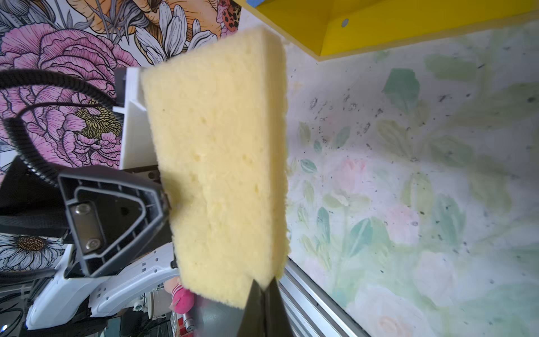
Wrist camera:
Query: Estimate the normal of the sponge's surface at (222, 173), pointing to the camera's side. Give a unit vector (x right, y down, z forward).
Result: (-0.45, 0.16, -0.88)
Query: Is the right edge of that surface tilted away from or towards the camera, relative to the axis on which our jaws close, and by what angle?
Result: 29 degrees towards
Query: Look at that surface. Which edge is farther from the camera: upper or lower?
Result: lower
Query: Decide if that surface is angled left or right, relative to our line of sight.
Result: left
